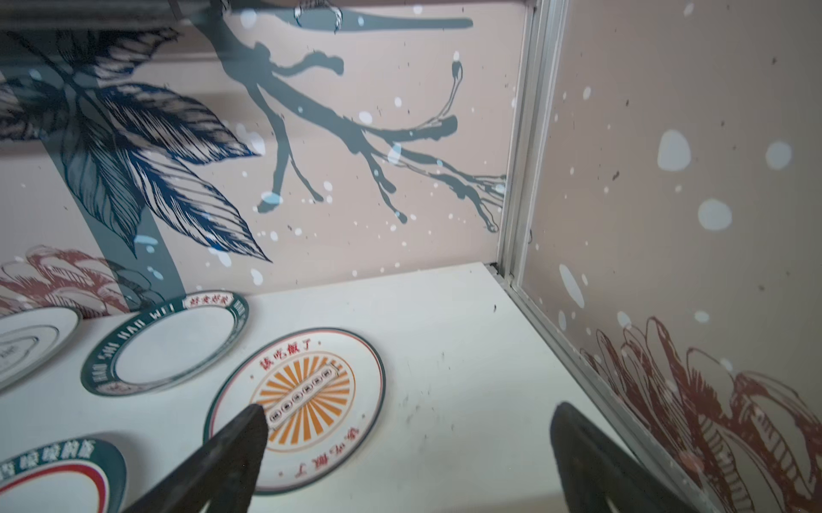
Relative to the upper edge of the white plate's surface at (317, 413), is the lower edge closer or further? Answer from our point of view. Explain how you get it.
Normal (right, down, forward): [-0.02, -0.86, -0.50]
Result: closer
